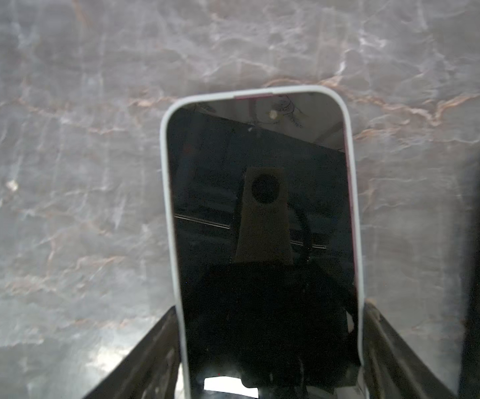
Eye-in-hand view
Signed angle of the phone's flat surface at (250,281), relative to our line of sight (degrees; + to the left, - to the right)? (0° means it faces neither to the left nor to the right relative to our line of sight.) 4
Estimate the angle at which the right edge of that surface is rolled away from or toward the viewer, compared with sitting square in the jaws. 0 deg.
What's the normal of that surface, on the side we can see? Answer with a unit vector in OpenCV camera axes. x=-0.12, y=-0.01, z=-0.99
